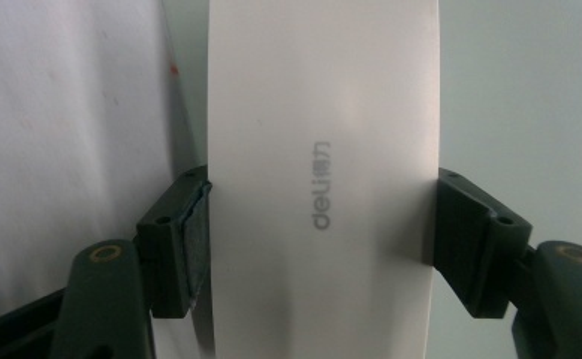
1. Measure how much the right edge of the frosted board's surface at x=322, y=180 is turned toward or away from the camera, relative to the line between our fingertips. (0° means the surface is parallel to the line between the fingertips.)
1 degree toward
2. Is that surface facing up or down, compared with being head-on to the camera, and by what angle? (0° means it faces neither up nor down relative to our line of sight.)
3 degrees down
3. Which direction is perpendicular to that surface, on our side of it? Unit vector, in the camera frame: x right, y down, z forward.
[-0.01, 0.04, -1.00]
